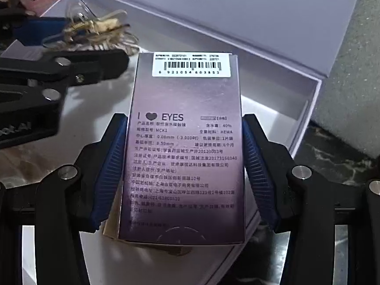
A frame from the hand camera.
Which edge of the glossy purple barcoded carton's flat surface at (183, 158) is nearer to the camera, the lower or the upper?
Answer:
the lower edge
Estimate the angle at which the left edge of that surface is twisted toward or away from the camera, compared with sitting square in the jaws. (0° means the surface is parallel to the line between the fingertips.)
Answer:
away from the camera by 1 deg
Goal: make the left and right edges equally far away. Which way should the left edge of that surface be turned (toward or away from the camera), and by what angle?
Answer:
turn it toward the camera by 1 deg
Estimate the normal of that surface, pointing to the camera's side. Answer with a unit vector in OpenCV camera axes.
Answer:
x=0.00, y=-0.27, z=-0.96
